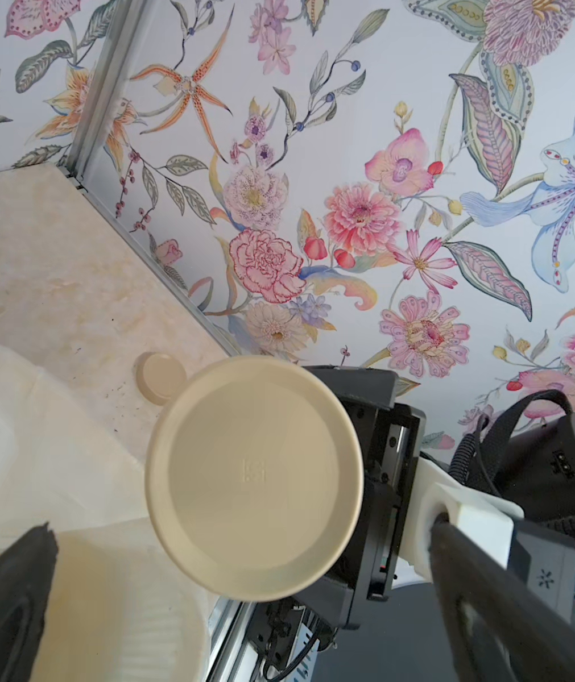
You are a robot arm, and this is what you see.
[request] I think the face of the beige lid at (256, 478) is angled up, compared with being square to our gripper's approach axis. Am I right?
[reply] yes
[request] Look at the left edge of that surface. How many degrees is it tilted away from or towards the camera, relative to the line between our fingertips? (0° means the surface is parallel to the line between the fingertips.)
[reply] 3° away from the camera
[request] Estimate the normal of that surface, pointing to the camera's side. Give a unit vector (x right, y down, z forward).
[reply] (0.06, -0.07, -1.00)
